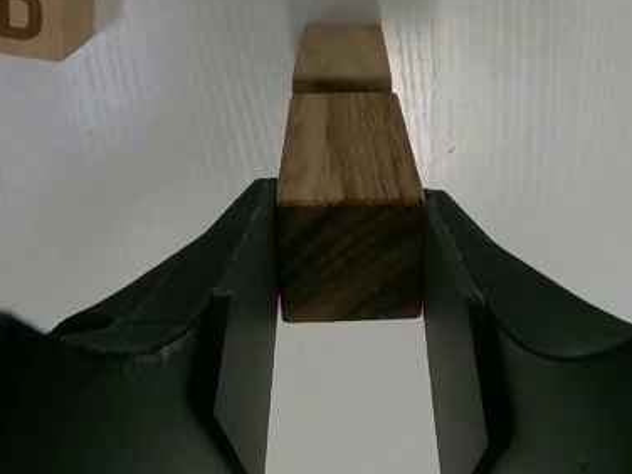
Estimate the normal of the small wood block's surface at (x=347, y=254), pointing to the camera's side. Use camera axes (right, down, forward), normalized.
[-0.02, 0.51, -0.86]
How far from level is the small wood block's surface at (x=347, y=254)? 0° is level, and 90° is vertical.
2°
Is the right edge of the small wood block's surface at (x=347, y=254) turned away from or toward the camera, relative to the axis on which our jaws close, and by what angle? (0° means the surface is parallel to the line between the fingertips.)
Away by 2°
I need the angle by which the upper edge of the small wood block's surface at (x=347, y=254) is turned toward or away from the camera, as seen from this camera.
Toward by 32°
